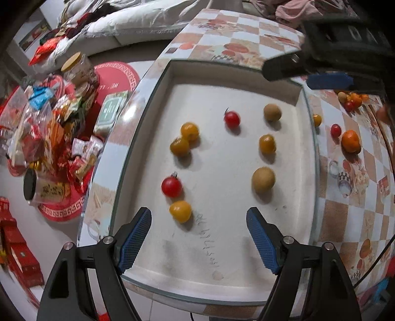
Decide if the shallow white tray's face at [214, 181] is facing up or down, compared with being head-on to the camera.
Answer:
up
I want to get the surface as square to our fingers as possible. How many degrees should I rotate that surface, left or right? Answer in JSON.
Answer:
{"turn": "right", "degrees": 4}
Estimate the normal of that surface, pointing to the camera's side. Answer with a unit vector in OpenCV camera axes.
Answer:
(-0.05, -0.31, -0.95)
